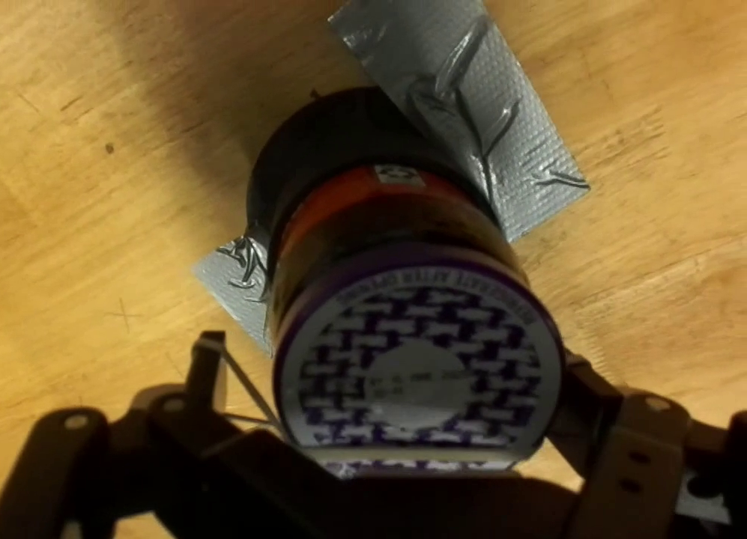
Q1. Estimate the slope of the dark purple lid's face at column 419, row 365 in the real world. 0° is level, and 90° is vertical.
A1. 4 degrees

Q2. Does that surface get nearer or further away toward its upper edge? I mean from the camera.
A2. nearer

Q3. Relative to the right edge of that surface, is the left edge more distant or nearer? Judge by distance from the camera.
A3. nearer

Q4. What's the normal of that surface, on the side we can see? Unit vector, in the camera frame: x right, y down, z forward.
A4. [0.13, 0.36, -0.93]

